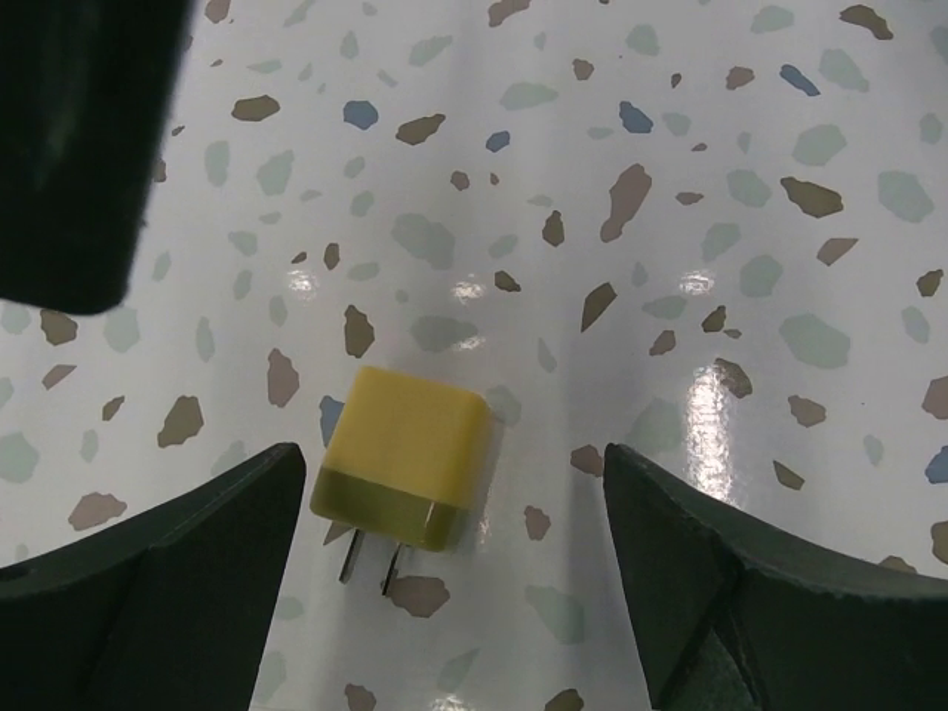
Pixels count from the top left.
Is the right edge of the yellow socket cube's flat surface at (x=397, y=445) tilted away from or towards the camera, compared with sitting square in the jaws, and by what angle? 8° towards the camera
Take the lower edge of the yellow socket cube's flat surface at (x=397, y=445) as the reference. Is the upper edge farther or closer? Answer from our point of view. farther
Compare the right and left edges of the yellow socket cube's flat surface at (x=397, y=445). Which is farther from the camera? the left edge
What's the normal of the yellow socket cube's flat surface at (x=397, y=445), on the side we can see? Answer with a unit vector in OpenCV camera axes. x=-0.14, y=-0.33, z=-0.93
